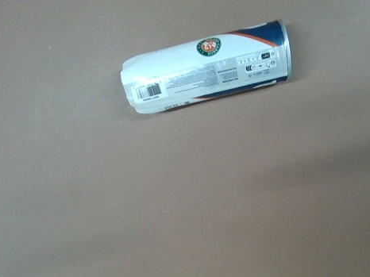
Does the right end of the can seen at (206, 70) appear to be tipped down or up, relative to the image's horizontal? up
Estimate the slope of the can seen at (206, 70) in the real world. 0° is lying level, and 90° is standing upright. 1 degree
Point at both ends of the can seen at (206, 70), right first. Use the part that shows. (290, 48) and (125, 92)
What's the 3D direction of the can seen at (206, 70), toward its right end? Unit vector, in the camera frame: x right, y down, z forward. x=0.95, y=-0.24, z=-0.19
